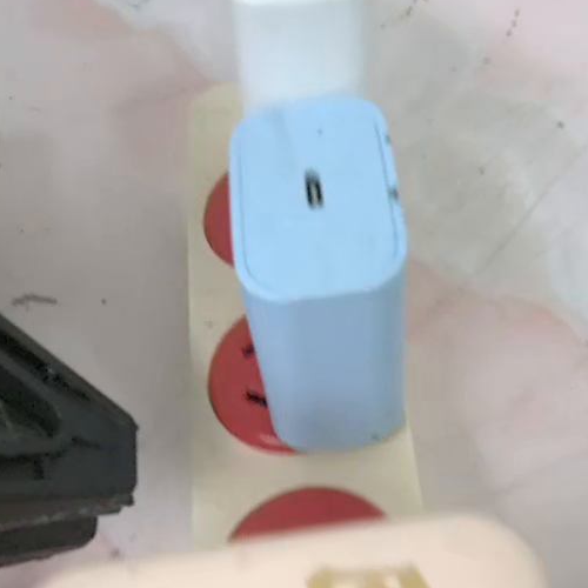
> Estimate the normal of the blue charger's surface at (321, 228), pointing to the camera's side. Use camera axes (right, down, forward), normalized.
x=-0.03, y=-0.66, z=-0.75
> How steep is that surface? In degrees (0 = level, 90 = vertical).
4°
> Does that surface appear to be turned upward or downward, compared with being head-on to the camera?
up
